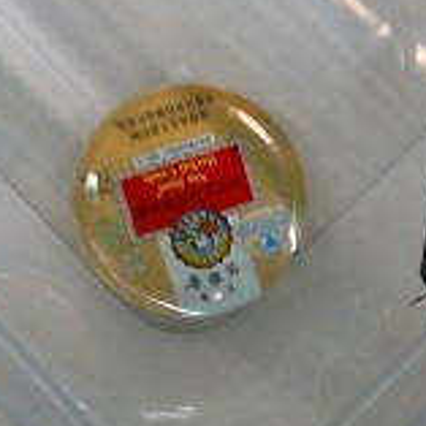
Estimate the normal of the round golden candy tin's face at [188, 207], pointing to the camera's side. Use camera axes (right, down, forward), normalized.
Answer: (0.08, 0.09, -0.99)
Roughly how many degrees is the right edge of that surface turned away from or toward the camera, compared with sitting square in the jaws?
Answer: Toward by 2°.
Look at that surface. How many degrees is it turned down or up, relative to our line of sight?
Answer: Down by 5°.
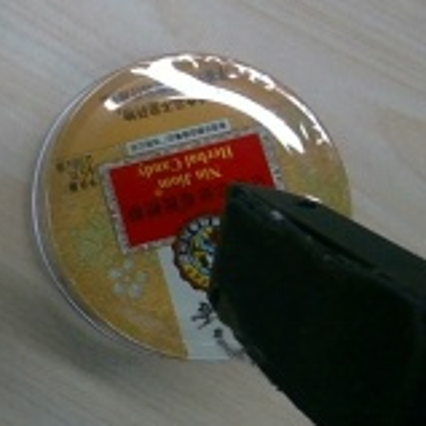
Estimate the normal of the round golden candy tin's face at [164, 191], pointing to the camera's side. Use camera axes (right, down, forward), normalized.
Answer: (0.47, -0.06, -0.88)
